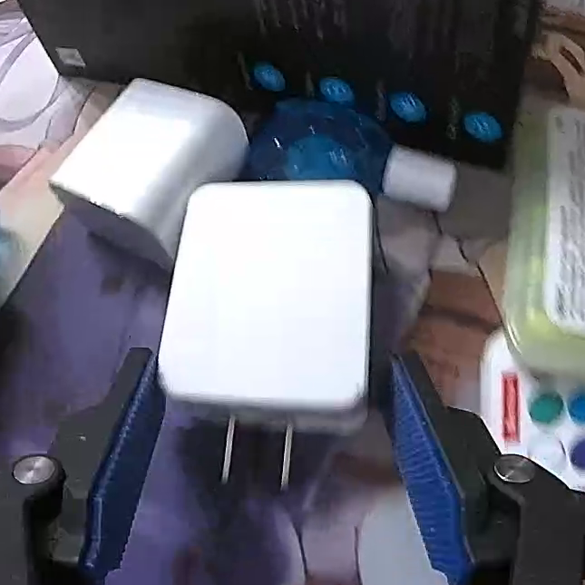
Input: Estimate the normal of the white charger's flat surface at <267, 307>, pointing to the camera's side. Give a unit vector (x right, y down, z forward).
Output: [-0.11, -0.47, -0.88]
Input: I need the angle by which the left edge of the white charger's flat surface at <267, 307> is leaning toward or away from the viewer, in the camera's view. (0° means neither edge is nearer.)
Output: 10° away.
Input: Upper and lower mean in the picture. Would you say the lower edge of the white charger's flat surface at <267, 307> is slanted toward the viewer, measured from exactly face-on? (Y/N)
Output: Y
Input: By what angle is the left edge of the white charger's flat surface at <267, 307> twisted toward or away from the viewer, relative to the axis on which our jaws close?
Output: 9° away.
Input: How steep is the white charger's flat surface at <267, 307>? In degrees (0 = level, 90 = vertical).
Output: 3°.
